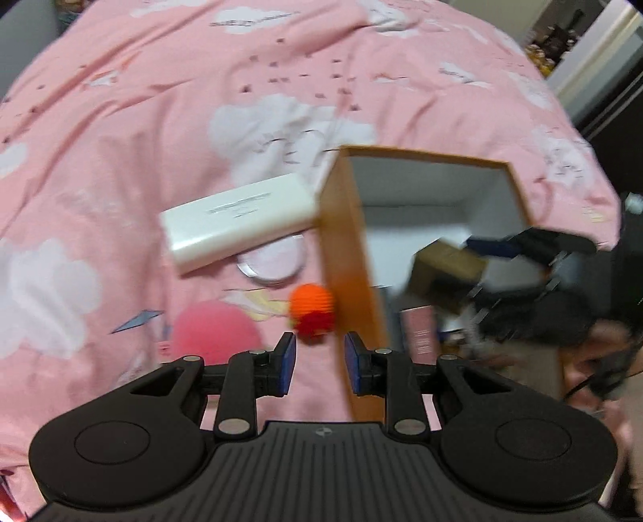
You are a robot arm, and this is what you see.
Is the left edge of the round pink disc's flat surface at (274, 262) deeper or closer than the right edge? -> closer
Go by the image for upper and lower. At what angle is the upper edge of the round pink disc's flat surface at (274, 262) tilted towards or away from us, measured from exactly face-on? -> away from us by 19 degrees
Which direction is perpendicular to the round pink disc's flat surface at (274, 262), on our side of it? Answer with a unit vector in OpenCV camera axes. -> [0.32, -0.33, -0.89]
